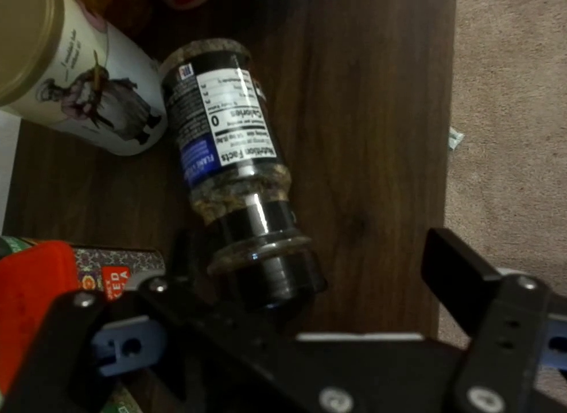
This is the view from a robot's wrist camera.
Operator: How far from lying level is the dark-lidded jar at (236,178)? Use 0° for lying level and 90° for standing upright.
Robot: 4°
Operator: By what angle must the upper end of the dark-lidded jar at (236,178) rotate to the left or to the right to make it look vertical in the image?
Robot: turn it 16° to the right
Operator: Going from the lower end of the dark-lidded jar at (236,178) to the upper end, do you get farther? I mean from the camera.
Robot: yes
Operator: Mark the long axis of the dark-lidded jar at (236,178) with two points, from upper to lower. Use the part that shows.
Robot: (197,40) and (273,309)
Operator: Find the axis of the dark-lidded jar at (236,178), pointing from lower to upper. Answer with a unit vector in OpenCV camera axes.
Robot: x=-0.28, y=-0.95, z=0.16
